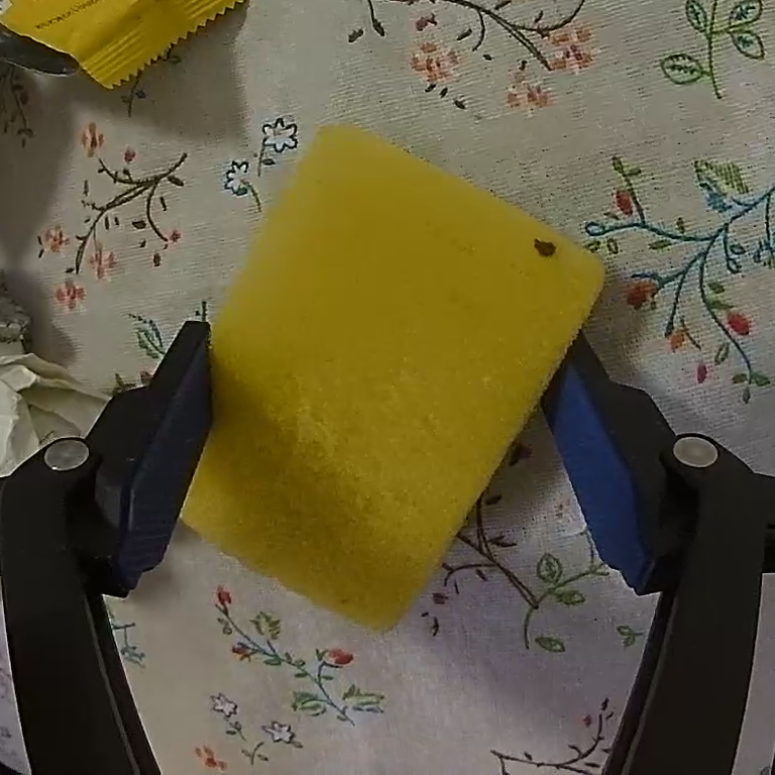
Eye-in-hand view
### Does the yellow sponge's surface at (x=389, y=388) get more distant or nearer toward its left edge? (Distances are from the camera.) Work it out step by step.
Normal (right, down, forward): x=-0.18, y=0.19, z=-0.97
Result: more distant

